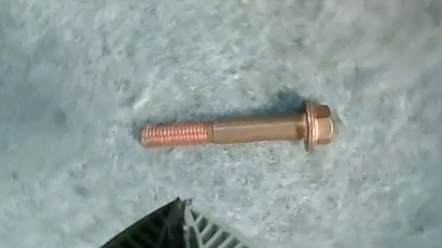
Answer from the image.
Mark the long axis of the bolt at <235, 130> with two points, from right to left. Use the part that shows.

<333, 123> and <139, 137>

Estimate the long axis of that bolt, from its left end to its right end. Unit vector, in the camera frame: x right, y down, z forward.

[0.99, -0.07, -0.07]

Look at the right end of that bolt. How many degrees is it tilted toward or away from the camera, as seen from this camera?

3° toward the camera

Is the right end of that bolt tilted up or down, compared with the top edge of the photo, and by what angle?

4° up

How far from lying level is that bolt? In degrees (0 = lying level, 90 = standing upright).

2°

